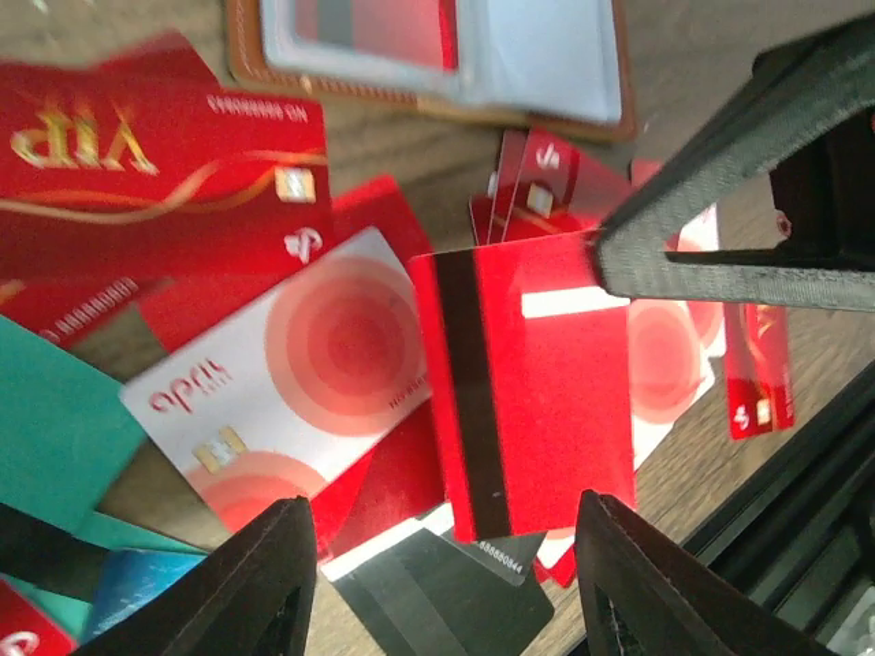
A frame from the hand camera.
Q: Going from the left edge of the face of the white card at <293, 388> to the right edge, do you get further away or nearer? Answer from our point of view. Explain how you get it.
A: Normal (right, down, forward): (0.45, -0.08, -0.89)
Result: Further away
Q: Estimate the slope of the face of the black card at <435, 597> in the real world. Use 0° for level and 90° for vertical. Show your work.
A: Normal (right, down, forward): (0.44, -0.05, -0.90)
Up: (0.46, -0.08, -0.88)
Result: 2°
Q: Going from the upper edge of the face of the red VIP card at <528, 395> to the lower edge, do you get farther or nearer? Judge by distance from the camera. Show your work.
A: Normal (right, down, forward): (-0.03, 0.24, -0.97)
Result: Farther
